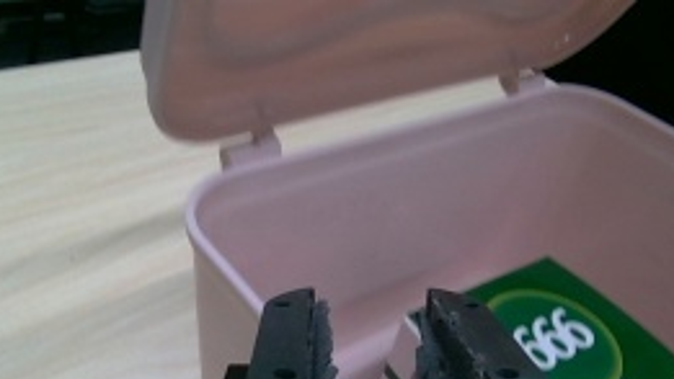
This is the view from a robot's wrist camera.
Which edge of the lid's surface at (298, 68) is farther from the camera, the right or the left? right
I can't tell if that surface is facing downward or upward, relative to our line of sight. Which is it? down
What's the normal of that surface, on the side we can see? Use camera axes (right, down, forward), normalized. (0.51, 0.71, -0.49)
